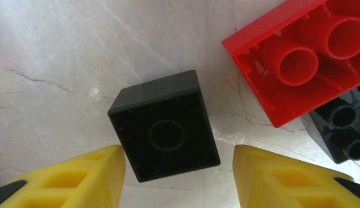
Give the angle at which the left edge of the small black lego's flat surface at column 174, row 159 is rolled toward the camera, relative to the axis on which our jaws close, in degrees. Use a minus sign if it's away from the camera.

-2

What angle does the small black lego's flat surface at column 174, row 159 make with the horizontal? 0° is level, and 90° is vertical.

3 degrees

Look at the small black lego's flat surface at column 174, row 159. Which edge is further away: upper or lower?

lower

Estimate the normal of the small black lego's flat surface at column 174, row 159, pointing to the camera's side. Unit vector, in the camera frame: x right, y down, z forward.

x=-0.02, y=0.43, z=-0.90

